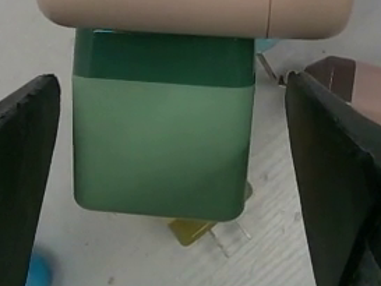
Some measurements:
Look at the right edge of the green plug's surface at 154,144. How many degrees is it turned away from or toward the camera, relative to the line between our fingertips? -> 3 deg toward.
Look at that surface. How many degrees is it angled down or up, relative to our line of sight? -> 24 deg down.
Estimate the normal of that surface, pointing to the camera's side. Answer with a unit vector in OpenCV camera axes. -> x=-0.06, y=0.40, z=-0.91
